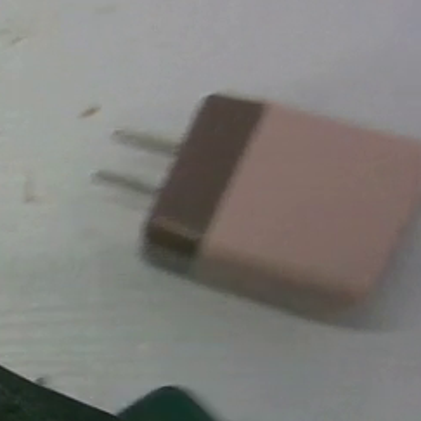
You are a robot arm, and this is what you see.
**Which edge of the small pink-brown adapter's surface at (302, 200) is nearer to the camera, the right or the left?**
Left.

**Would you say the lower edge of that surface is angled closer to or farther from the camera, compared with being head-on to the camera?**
Closer.

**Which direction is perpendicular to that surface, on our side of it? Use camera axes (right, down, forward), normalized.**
[0.11, -0.31, -0.94]

